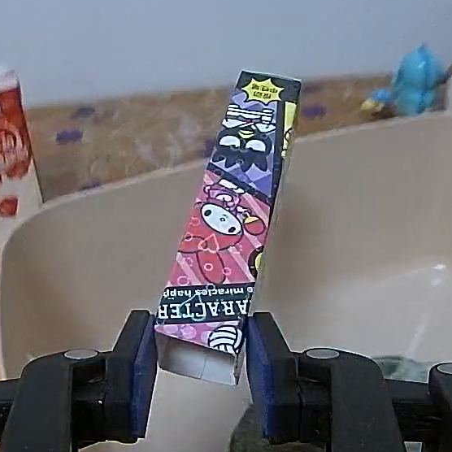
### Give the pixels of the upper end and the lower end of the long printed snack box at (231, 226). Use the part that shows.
(274, 74) and (187, 376)

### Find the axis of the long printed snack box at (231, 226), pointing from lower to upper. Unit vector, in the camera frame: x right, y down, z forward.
x=0.21, y=-0.73, z=0.65

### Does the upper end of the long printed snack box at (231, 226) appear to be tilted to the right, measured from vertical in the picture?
yep

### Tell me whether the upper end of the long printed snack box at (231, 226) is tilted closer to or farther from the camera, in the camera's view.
farther from the camera

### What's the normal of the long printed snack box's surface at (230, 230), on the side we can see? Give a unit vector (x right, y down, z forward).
x=0.02, y=-0.66, z=-0.75

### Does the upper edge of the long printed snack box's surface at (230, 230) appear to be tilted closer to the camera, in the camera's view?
nope

